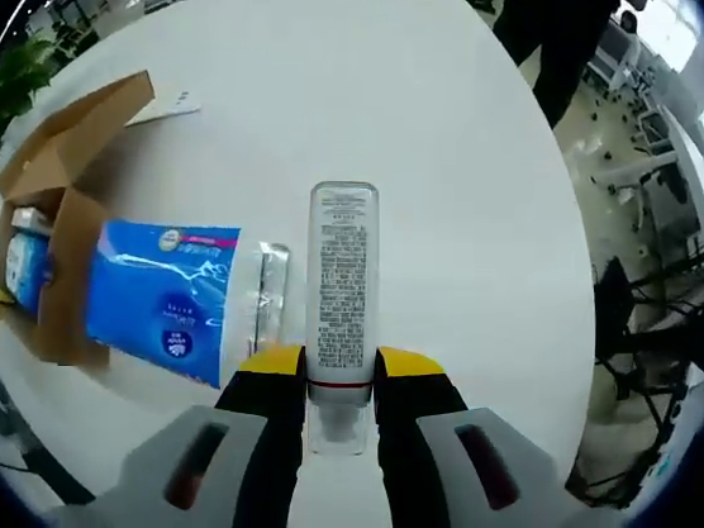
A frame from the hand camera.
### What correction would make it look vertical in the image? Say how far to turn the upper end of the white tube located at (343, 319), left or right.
turn it 2° left

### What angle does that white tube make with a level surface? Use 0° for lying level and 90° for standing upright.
13°

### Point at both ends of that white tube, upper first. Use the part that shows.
(346, 182) and (337, 453)

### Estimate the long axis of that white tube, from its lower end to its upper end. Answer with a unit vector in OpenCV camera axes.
(0.02, -1.00, 0.01)

